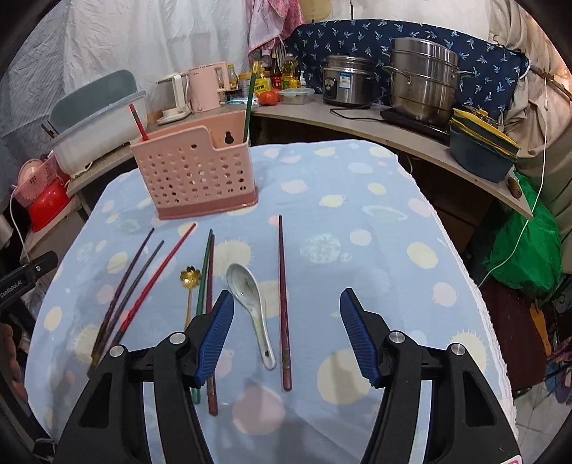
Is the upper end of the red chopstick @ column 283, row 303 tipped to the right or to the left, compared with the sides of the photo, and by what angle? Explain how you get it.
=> Ends: upper column 280, row 215; lower column 287, row 391
Result: Left by 2 degrees
